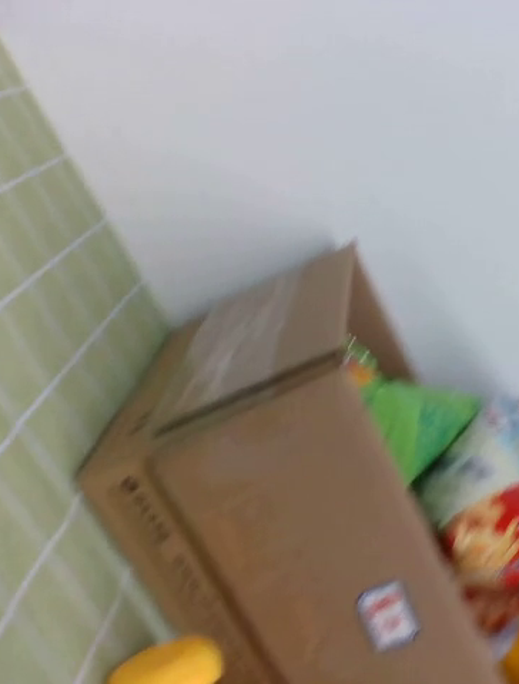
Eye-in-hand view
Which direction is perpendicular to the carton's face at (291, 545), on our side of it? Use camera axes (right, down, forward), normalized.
(-0.16, 0.36, -0.92)

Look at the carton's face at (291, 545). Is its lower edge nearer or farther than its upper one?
Farther.

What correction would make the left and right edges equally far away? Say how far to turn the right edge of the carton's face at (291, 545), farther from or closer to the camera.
Turn it 8° farther from the camera.

